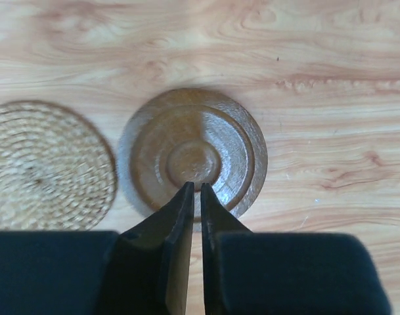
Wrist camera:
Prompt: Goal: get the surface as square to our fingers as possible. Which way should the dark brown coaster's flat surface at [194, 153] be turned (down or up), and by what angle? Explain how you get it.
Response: Normal (right, down, forward): [0.04, 0.23, -0.97]
Fingers: [0.02, -0.77, 0.64]
Result: turn it down by 37°

